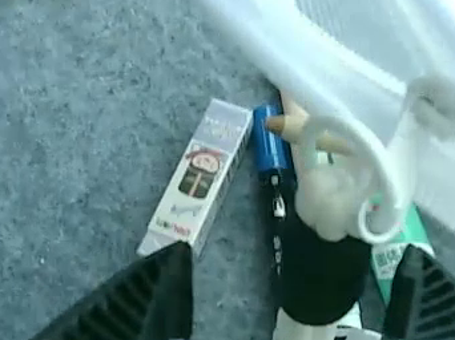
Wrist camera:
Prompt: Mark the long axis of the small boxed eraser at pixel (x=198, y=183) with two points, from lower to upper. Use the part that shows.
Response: (x=161, y=265) and (x=234, y=103)

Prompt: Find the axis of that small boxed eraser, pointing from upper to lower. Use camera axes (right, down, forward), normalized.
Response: [-0.37, 0.86, -0.35]

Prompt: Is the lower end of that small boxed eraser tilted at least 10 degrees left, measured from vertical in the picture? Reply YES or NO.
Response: YES

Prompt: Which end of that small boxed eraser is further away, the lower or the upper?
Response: upper

